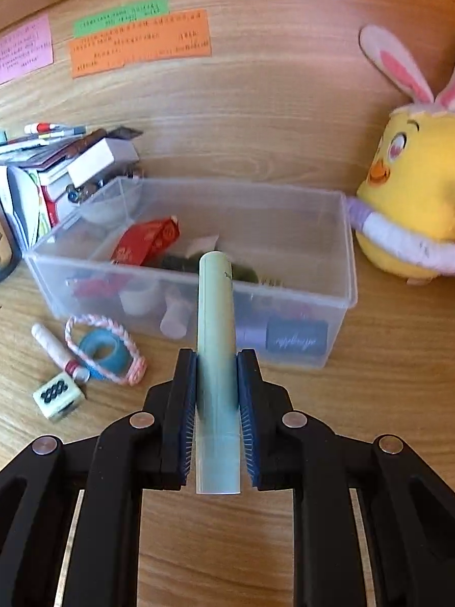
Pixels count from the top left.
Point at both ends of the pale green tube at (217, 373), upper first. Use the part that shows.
(215, 251) and (218, 493)
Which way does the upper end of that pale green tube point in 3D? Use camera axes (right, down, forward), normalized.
x=-0.03, y=-0.83, z=0.56
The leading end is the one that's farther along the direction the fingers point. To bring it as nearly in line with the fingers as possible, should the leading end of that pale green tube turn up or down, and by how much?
turn it down by 37°
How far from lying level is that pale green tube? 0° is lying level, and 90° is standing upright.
12°
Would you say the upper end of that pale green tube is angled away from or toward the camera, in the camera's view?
away
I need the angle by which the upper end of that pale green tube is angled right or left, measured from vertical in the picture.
left by 1°
